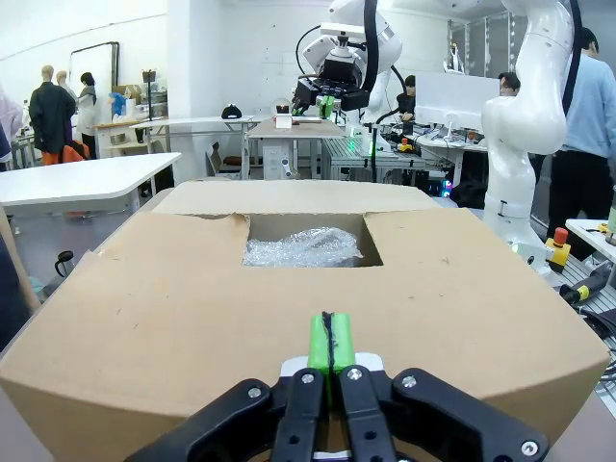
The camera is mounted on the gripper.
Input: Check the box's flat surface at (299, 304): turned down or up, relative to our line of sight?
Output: Up
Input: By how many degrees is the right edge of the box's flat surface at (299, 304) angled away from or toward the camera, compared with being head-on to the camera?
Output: Away from the camera by 1°
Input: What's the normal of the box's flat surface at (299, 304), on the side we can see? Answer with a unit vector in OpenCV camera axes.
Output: [0.02, -0.92, -0.38]
